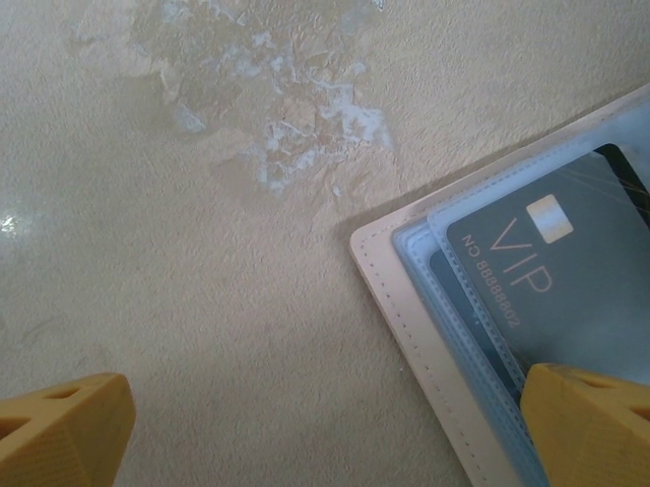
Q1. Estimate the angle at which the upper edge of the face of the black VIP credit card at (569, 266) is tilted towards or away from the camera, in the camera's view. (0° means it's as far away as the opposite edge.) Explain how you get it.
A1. Normal (right, down, forward): [-0.02, -0.20, -0.98]
Result: away by 10°

